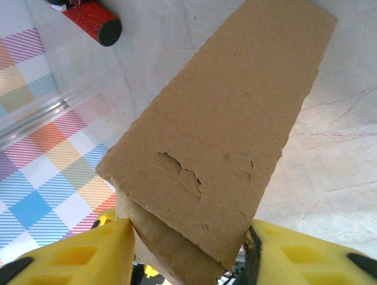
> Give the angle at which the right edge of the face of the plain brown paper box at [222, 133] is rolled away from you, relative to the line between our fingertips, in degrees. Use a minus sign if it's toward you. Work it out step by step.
Normal (right, down, forward): x=0.23, y=-0.35, z=-0.91
Line between the fingertips: x=1.00, y=-0.01, z=0.00
Result: 13
